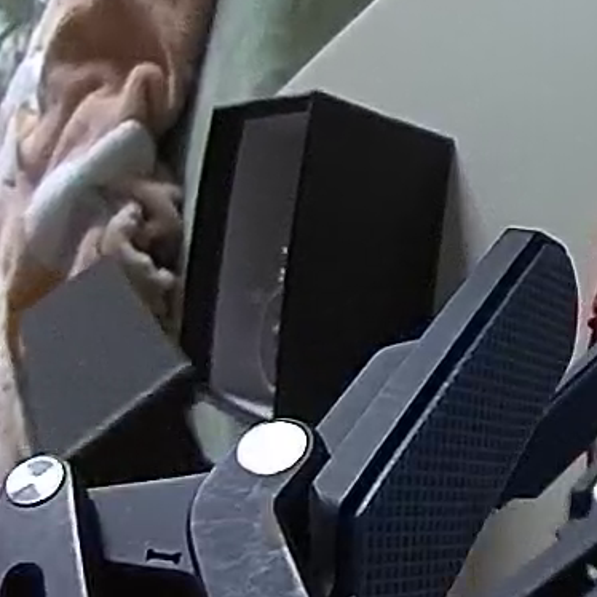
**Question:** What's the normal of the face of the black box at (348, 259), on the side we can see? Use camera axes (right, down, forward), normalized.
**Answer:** x=0.44, y=0.07, z=-0.90

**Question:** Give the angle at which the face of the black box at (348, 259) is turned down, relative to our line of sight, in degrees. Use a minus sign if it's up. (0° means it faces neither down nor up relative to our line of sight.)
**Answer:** 3

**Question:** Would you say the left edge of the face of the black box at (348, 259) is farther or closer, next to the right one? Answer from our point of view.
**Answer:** Closer.

